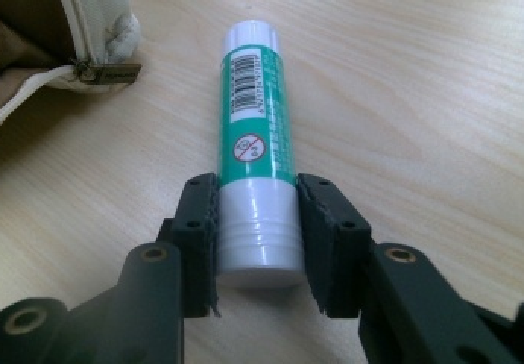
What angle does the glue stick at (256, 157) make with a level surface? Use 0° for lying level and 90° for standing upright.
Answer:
1°.
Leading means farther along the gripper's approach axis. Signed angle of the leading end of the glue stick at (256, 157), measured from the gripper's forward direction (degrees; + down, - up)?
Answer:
-44
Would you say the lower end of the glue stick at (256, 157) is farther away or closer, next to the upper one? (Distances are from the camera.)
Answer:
Closer.
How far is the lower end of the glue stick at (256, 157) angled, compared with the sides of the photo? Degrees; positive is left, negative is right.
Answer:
-1
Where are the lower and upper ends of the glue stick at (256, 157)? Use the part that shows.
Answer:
(259, 287) and (253, 20)
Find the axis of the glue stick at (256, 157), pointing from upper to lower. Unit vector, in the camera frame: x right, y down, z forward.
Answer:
x=0.03, y=0.88, z=-0.47
